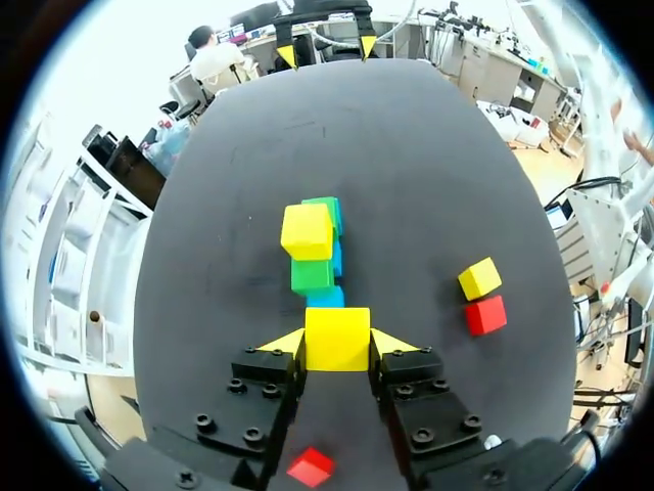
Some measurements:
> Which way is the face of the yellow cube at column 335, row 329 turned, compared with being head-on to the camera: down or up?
up
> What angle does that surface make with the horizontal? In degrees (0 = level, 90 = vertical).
20°
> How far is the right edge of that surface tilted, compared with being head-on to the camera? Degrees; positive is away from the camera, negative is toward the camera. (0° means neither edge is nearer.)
-2
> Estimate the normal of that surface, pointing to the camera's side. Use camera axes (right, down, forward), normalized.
x=-0.06, y=-0.68, z=-0.73
